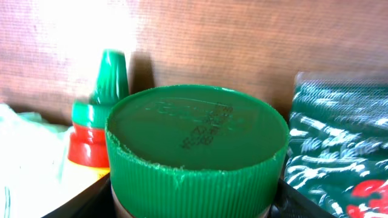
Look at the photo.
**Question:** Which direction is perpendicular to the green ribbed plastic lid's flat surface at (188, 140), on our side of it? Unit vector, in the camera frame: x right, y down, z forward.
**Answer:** [0.07, -0.87, -0.49]

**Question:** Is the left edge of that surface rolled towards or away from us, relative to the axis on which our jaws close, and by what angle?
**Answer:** 4 deg towards.

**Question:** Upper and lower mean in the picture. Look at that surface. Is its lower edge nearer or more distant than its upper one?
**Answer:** Nearer.

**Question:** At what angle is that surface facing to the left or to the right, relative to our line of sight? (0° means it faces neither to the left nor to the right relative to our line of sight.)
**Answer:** 5 deg right.

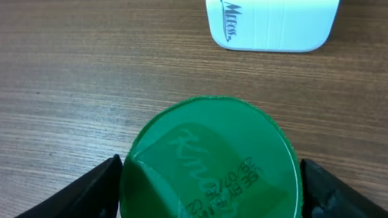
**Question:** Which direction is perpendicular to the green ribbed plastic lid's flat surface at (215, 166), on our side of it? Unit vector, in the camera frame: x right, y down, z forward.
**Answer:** [-0.16, -0.23, -0.96]

